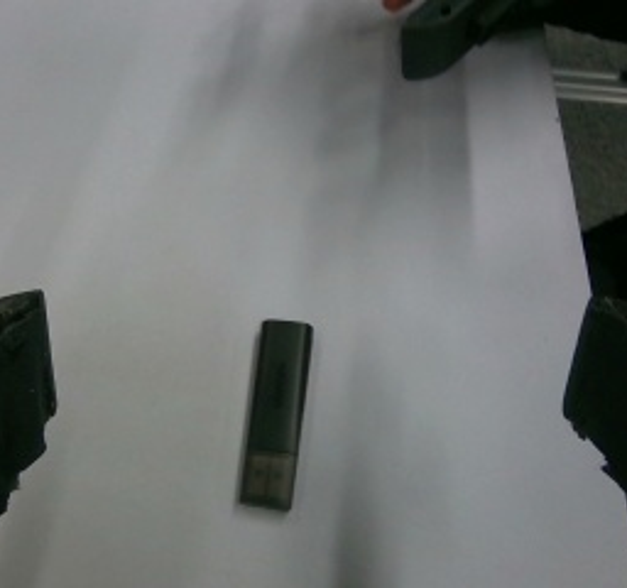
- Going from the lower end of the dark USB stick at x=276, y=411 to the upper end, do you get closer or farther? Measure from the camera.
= Farther
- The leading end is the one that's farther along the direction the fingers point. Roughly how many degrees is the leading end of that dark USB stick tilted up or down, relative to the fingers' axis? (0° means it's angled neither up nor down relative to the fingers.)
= Up by 45 degrees
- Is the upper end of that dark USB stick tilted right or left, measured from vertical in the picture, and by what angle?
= Right by 6 degrees
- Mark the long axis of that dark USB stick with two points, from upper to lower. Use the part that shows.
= x=285, y=321 and x=266, y=508
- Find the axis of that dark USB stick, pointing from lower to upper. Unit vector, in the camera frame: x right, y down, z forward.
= (0.07, -0.88, 0.47)
